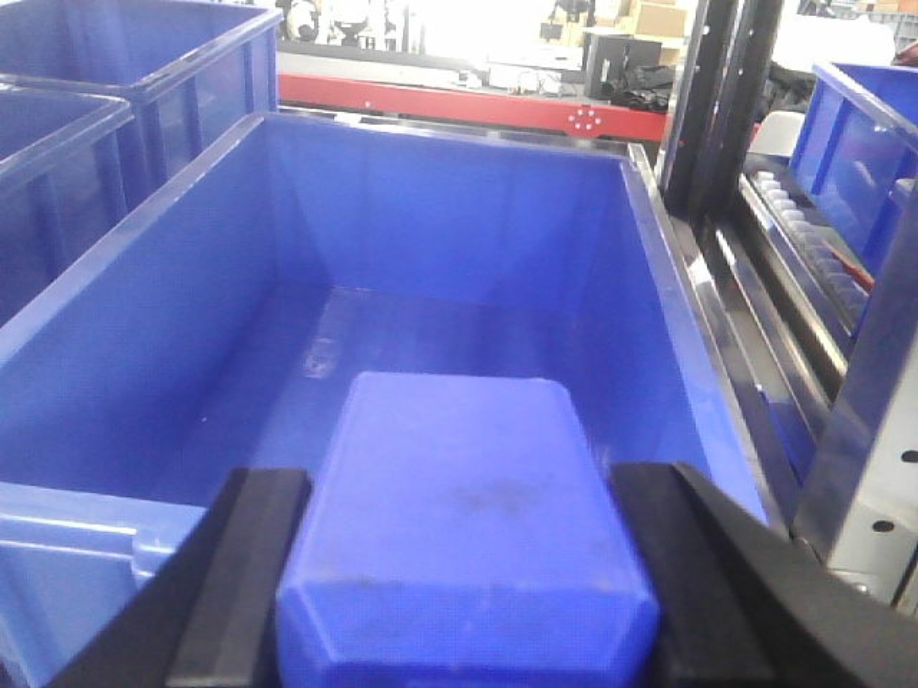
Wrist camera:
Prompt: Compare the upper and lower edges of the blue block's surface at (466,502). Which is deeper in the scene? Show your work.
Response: Normal (right, down, forward): (0.05, -0.90, -0.43)
Result: The upper edge.

